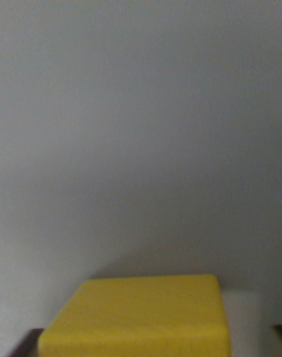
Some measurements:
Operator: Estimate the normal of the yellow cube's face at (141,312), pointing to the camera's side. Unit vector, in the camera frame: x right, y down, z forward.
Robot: [-0.06, -1.00, -0.08]
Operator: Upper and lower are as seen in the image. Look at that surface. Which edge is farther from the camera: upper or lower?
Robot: the upper edge
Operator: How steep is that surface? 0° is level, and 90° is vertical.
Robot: 89°
